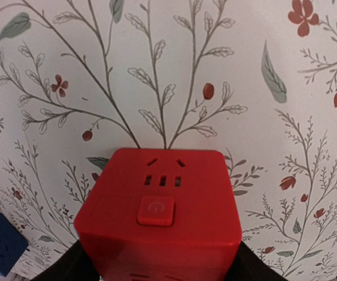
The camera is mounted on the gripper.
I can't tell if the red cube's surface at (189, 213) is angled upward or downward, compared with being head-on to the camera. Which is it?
up
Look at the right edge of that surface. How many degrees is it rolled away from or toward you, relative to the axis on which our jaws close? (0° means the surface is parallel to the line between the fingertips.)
toward by 2°
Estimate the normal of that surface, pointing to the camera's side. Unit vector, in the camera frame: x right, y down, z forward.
x=0.00, y=-0.87, z=-0.50
